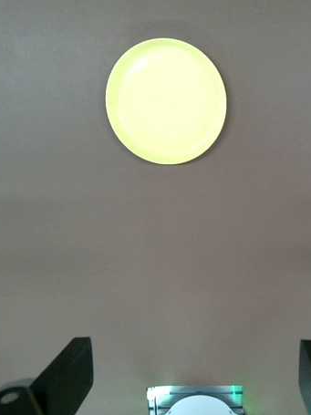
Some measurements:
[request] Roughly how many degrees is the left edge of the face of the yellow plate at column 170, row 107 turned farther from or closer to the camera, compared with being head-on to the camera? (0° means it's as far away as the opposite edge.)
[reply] 8° farther from the camera.
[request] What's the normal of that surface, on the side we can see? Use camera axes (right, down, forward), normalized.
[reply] (-0.17, 0.27, -0.95)
